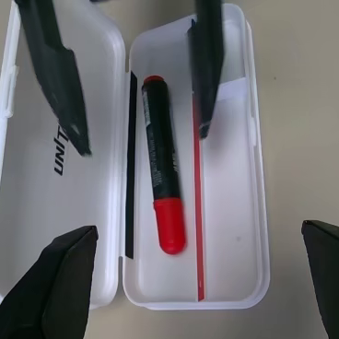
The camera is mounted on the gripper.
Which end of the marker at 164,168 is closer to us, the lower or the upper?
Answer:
lower
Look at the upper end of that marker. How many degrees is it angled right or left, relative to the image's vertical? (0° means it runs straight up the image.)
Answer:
7° left
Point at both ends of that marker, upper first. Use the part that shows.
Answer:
153,76 and 174,254
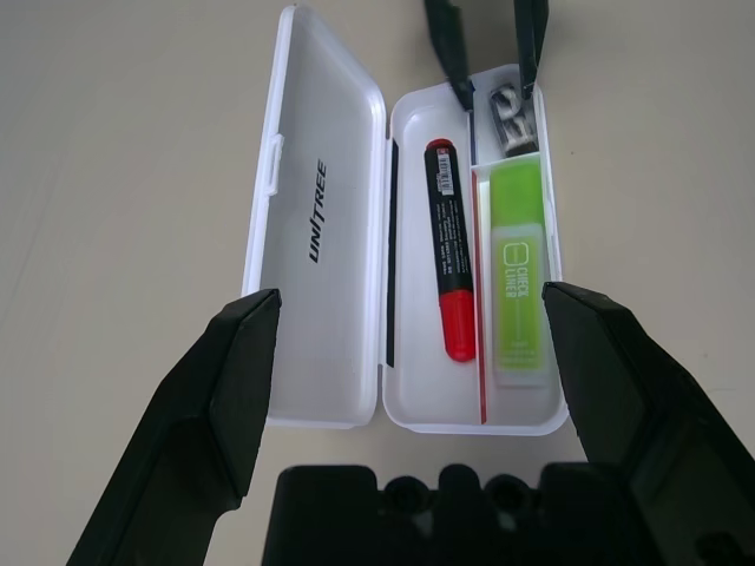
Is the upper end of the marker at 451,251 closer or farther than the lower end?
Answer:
farther
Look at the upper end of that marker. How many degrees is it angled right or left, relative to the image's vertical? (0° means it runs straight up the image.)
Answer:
6° left
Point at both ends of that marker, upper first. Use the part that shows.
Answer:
440,139 and 461,361
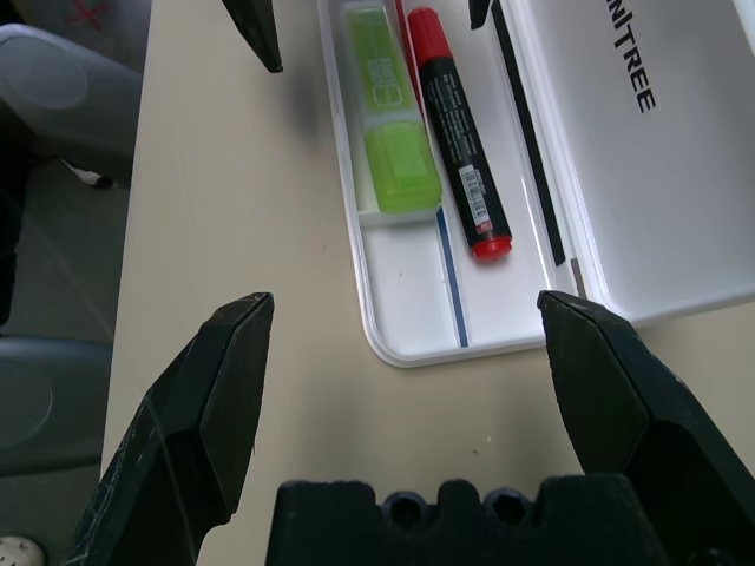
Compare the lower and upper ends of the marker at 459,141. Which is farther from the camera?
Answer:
upper
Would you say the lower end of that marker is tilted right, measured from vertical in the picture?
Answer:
yes
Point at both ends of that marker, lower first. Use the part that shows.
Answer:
496,261 and 417,8
